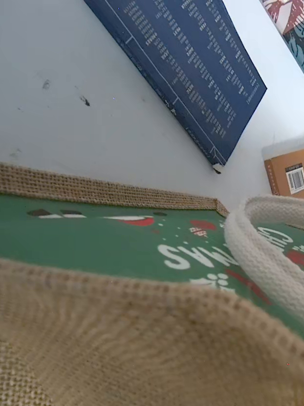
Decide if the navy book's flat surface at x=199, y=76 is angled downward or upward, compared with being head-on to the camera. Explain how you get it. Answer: Normal (right, down, forward): (0.53, -0.17, -0.83)
Result: Up
